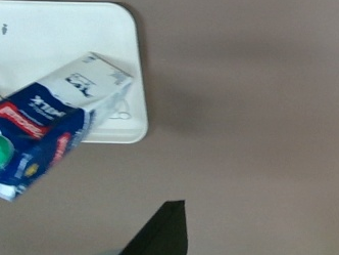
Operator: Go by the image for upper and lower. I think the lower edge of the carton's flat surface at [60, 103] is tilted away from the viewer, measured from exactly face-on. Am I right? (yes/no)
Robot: No
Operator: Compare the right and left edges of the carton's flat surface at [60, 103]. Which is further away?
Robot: The right edge
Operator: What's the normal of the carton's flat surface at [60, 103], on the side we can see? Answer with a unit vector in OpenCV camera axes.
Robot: x=0.42, y=-0.65, z=-0.63
